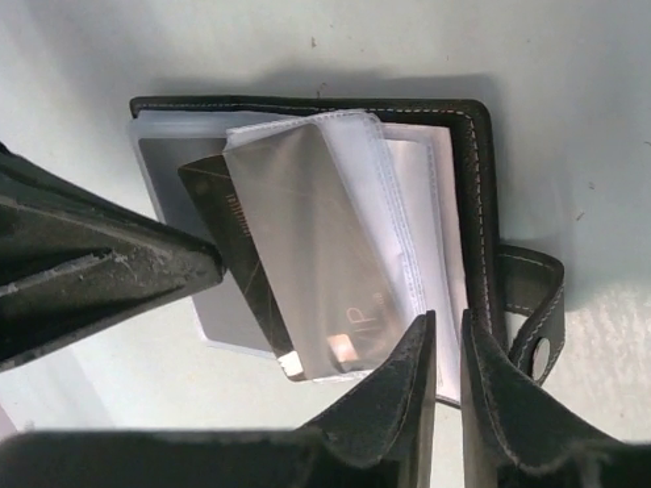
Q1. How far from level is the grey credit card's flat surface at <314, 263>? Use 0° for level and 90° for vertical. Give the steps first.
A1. Normal (right, down, forward): [-0.55, 0.41, -0.72]
Up: [-0.67, 0.40, -0.62]
Result: 9°.

